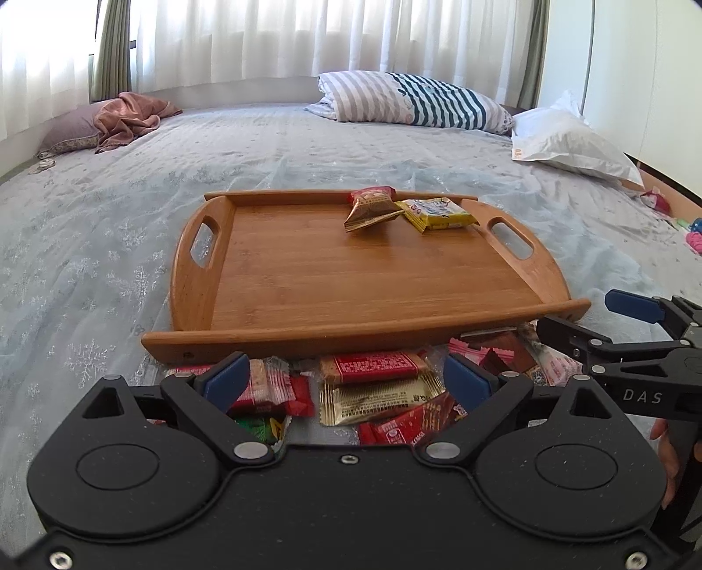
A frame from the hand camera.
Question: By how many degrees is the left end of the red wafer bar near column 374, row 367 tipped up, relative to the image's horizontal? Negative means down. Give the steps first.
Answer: Ends: left column 320, row 370; right column 429, row 362
Result: -4

